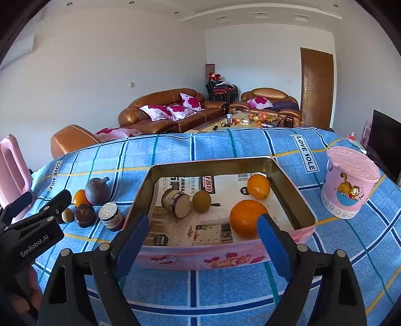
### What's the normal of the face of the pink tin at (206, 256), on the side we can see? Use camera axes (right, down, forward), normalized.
x=0.01, y=0.45, z=-0.89

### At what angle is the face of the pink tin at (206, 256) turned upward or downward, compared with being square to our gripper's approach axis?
down by 15°

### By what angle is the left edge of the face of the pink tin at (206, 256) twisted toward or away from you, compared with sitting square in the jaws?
toward by 1°

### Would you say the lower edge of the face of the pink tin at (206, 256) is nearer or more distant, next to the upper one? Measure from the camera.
more distant

